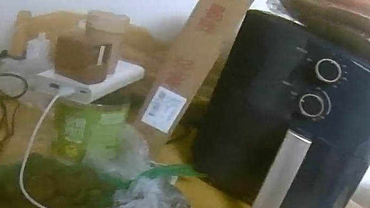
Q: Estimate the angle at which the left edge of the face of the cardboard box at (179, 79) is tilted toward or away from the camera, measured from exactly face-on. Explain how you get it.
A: Normal (right, down, forward): x=-0.09, y=0.22, z=-0.97
Result: 6° away
